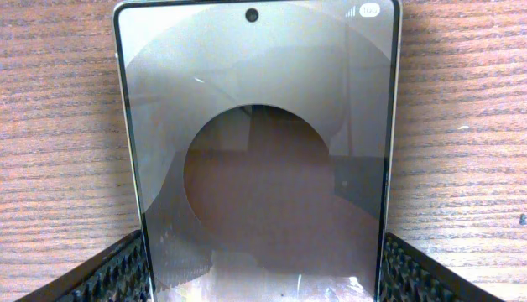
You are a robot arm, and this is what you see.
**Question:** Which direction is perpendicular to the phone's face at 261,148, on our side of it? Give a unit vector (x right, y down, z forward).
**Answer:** [-0.04, 0.24, -0.97]

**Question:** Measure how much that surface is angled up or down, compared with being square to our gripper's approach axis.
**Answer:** 12° up.

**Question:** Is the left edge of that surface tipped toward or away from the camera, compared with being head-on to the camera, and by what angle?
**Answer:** 3° away.

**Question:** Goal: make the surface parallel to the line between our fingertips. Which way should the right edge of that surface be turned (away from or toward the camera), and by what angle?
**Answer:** Turn it 1° away from the camera.

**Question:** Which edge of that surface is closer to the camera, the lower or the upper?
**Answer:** Upper.

